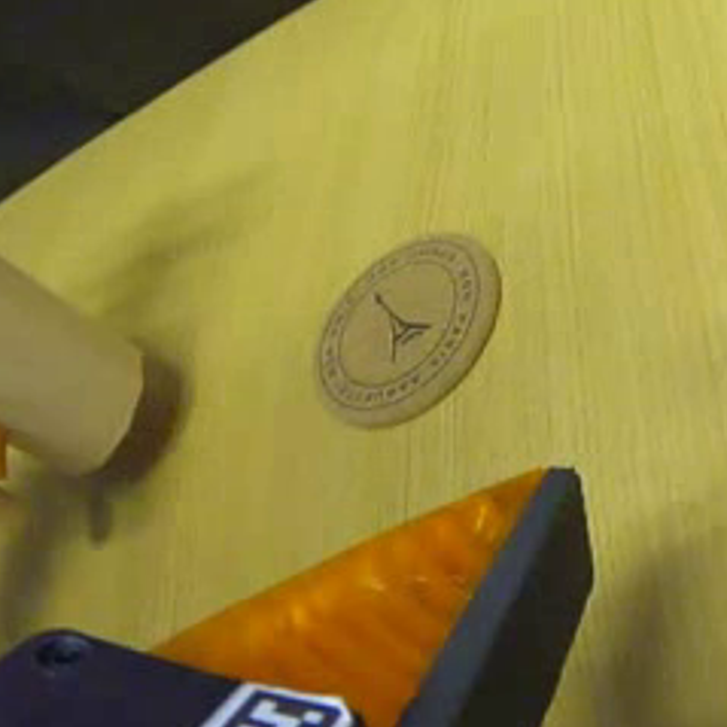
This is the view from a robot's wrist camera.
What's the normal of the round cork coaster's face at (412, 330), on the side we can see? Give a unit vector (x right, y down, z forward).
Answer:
[-0.69, -0.44, -0.57]
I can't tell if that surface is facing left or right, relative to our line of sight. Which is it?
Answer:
Left.
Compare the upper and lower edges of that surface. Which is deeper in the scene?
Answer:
The upper edge.
